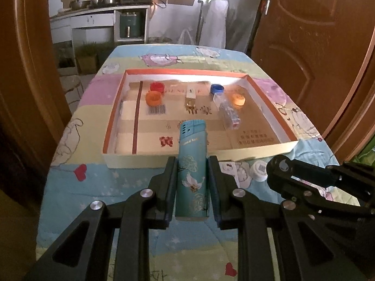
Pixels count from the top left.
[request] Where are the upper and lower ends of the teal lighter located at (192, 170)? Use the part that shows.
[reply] (193, 119) and (191, 220)
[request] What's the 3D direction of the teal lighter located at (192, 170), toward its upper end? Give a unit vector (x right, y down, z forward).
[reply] x=0.03, y=-0.89, z=0.45
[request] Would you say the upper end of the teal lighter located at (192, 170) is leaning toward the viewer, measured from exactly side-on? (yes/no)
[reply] no
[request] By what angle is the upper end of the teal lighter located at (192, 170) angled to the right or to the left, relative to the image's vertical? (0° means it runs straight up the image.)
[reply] 1 deg right
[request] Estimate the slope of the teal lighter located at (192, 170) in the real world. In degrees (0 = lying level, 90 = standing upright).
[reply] 13 deg
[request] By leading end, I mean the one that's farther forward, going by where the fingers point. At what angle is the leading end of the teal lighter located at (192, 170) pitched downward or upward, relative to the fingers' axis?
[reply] 40 deg up
